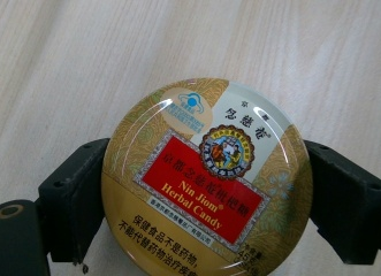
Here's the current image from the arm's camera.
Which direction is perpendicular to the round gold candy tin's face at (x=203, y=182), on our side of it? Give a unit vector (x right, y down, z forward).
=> (0.03, -0.07, -1.00)
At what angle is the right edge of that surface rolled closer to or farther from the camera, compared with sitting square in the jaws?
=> 1 degree closer
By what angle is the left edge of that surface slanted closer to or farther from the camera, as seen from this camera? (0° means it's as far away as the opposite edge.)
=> 5 degrees closer
